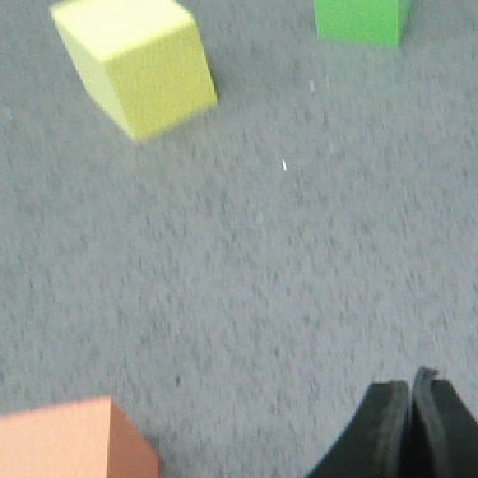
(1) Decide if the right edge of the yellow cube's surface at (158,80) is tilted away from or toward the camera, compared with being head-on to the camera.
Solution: Away
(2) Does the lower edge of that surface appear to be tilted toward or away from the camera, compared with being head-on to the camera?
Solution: Away
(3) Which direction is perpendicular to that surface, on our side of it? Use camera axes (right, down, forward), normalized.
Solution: (0.55, 0.59, -0.59)
